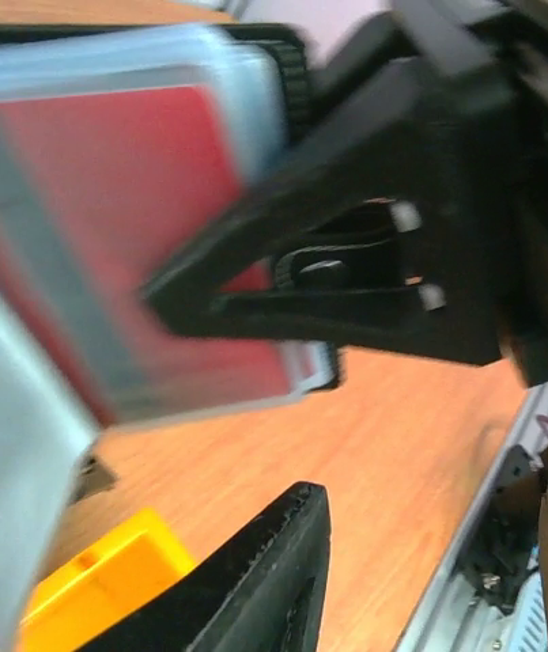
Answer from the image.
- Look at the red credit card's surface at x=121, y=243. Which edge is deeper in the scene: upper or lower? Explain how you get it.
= Normal (right, down, forward): x=0.01, y=0.65, z=-0.76
Result: lower
